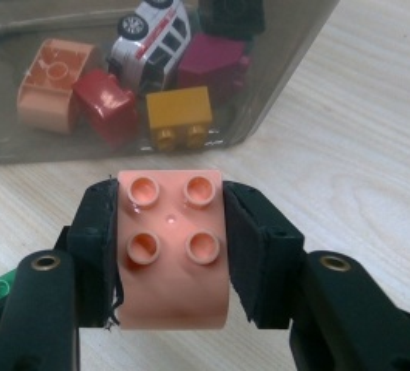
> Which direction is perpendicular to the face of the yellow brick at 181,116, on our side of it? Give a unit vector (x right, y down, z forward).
(0.16, 0.92, -0.35)
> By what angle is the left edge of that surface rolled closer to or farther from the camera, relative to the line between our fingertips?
5 degrees closer.
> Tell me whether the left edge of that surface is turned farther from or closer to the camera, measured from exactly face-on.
Closer.
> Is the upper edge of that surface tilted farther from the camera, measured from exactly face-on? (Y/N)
N
